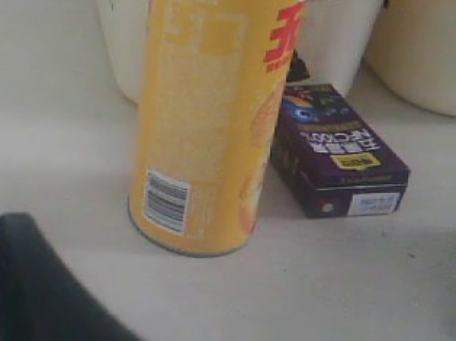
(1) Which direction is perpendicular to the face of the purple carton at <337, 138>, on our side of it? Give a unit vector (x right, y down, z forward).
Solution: [0.16, -0.78, -0.61]
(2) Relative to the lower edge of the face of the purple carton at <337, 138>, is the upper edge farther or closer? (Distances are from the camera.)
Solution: Farther
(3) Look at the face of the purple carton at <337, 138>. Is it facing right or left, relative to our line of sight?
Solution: Right
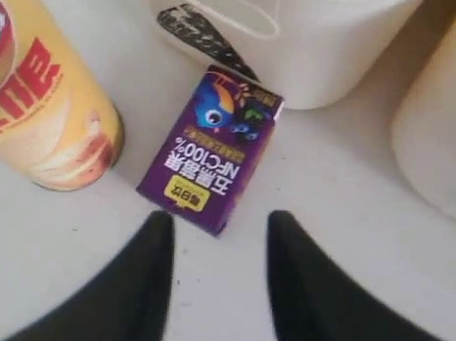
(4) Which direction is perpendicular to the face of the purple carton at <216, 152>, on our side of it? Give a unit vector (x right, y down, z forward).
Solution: [-0.05, -0.25, -0.97]
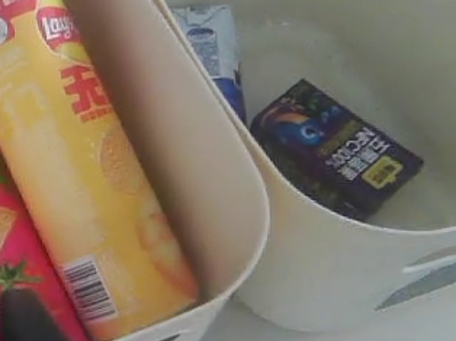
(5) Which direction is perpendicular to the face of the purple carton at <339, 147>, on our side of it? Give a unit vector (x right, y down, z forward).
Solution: [0.20, -0.49, -0.85]
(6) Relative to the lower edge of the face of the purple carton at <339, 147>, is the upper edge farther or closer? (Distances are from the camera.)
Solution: Farther
